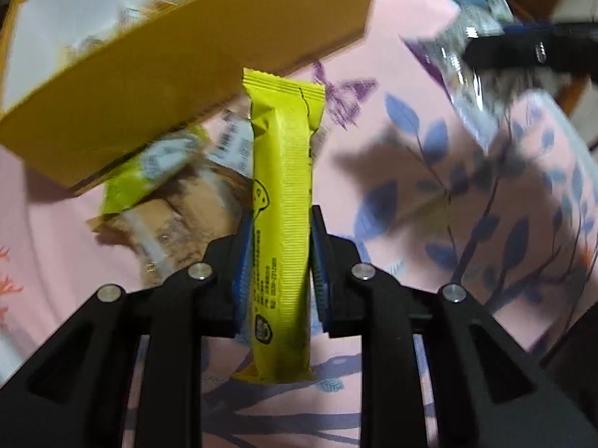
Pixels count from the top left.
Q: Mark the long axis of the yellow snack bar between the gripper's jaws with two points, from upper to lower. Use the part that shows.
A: (282, 70) and (278, 383)
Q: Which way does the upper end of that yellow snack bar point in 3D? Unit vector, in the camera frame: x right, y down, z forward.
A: x=0.00, y=-1.00, z=-0.03
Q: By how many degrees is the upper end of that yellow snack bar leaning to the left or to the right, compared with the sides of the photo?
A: right by 1 degree
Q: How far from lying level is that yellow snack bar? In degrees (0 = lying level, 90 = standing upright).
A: 12 degrees
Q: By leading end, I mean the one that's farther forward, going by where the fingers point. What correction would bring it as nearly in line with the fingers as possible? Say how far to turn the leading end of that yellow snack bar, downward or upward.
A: turn it down by 60 degrees
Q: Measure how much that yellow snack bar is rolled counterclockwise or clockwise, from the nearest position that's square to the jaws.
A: CW by 1 degree
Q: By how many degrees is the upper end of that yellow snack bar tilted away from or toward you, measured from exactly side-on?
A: toward by 3 degrees
